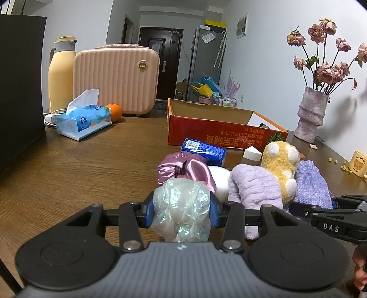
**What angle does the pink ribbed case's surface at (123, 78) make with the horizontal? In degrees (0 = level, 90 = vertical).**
90°

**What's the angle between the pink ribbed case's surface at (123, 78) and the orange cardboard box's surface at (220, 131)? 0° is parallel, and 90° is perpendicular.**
2°

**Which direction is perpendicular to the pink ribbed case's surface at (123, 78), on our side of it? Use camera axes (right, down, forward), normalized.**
[0.10, 0.45, -0.89]

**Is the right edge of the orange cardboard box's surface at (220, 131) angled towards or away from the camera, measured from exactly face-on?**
Away from the camera

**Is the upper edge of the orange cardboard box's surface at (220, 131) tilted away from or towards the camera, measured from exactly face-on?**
Towards the camera

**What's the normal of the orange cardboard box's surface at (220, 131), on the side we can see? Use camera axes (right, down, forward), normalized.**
[0.09, 0.48, -0.87]

